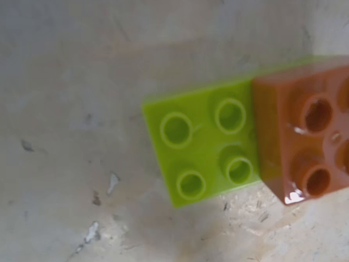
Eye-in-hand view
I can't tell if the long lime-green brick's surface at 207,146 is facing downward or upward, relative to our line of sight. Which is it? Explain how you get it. Normal (right, down, forward): (0.07, 0.17, -0.98)
Result: downward
